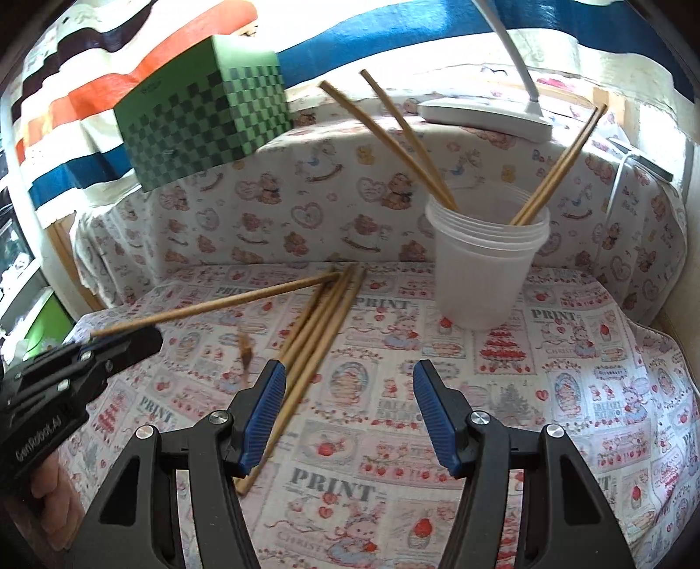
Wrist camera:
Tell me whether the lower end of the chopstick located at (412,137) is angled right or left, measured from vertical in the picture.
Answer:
Right.
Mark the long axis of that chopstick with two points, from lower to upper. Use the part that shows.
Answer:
(456,211) and (361,70)
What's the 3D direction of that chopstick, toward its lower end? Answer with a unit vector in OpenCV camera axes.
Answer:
x=0.52, y=0.83, z=0.20
